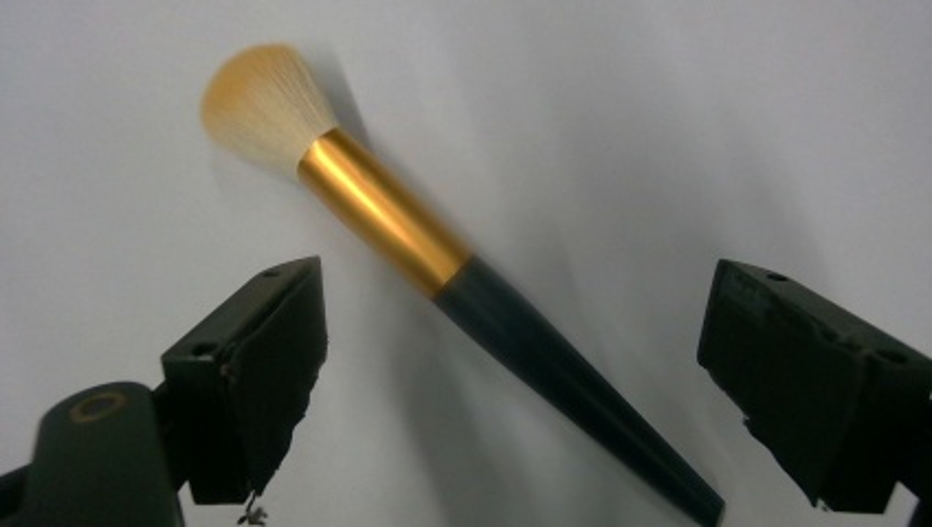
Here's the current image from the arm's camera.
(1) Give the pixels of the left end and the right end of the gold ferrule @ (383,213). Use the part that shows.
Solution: (310,146) and (452,276)
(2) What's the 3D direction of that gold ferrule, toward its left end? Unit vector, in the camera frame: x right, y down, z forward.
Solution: x=-0.73, y=-0.68, z=-0.07
